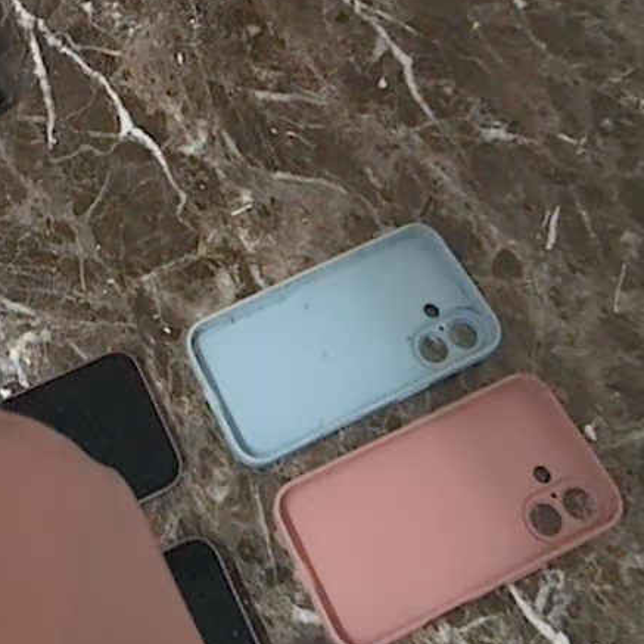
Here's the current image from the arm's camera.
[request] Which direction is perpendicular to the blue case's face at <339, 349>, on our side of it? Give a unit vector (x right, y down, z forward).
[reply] [0.16, -0.38, -0.91]
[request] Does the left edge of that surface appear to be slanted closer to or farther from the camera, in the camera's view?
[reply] closer to the camera
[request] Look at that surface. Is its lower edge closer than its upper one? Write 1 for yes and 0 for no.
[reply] 1
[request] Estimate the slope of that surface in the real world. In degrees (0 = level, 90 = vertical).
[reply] 0 degrees
